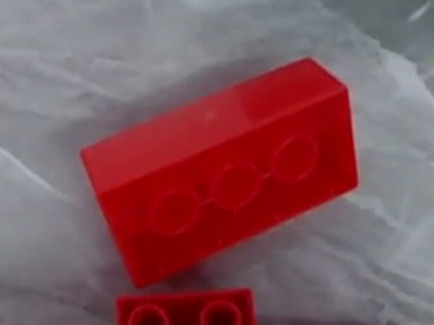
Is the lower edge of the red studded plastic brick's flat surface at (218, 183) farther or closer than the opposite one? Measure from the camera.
Farther
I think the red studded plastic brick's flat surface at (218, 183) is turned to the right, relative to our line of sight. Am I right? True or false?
True
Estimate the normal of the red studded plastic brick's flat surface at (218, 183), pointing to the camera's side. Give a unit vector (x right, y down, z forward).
[0.39, 0.48, -0.79]
